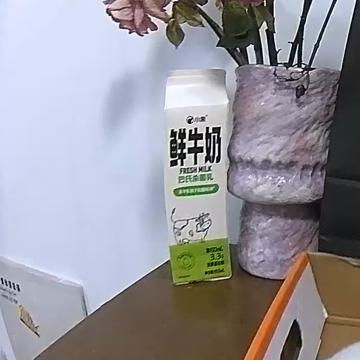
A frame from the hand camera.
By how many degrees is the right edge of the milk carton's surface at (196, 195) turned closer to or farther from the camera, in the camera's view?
4 degrees farther from the camera
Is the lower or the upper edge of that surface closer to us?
the upper edge
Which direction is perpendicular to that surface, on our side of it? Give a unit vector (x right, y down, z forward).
[0.03, 0.19, -0.98]
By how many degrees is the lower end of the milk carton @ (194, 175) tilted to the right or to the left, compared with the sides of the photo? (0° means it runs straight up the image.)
2 degrees to the right
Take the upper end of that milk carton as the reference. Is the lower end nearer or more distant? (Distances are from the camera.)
more distant
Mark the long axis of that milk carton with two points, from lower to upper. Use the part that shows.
(203, 281) and (196, 69)
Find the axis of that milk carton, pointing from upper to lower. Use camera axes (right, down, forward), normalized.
[0.08, 0.98, 0.17]
